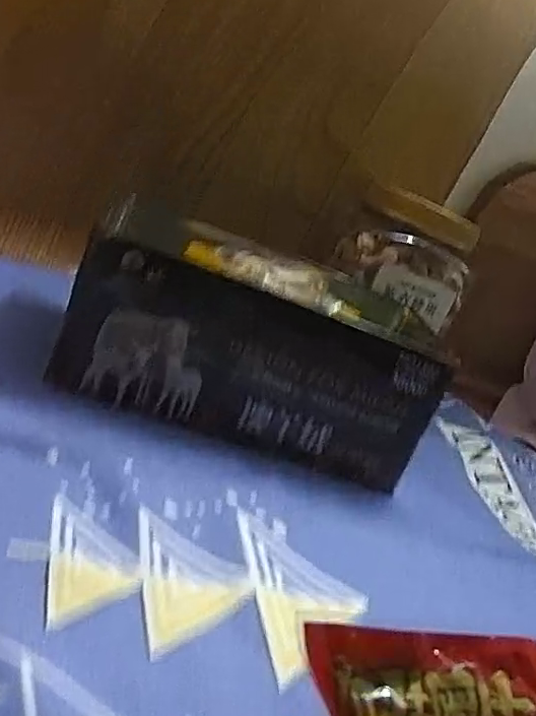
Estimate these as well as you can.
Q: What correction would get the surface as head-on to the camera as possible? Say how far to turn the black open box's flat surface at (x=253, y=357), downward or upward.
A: Turn it 19 degrees up.
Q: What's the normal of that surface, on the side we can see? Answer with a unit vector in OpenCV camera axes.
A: x=0.07, y=0.33, z=-0.94
